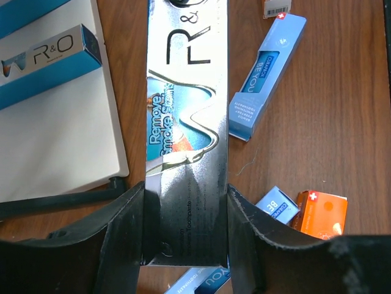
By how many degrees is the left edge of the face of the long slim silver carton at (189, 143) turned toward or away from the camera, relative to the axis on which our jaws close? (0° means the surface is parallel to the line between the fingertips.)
away from the camera by 5°
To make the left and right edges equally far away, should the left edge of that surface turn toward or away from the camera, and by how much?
turn it toward the camera by 7°
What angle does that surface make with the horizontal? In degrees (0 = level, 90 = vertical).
11°
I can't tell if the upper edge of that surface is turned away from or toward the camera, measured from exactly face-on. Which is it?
away from the camera
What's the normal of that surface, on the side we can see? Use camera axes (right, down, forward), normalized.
(-0.09, -0.16, -0.98)
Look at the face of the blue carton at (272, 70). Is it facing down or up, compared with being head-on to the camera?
up
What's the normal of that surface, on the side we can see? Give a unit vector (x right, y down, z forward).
(-0.23, -0.29, -0.93)
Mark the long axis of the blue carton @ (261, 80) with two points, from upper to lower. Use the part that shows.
(294, 14) and (233, 136)
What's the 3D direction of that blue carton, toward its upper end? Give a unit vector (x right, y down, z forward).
(0.46, -0.87, 0.17)
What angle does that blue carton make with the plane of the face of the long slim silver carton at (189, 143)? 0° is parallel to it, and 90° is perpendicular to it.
4°
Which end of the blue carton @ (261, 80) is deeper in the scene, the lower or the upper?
the upper end
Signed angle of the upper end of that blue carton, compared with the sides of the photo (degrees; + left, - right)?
-26
